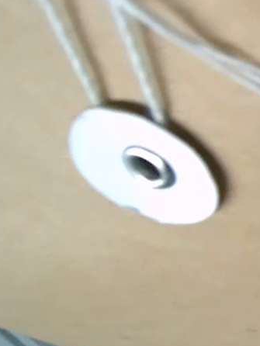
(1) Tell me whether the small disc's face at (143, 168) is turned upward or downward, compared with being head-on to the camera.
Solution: down
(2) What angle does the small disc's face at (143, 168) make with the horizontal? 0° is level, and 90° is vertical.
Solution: 56 degrees
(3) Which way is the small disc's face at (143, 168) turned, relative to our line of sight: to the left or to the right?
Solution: left
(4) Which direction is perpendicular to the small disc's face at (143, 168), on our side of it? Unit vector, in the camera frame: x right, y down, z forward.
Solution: x=-0.49, y=0.75, z=-0.44
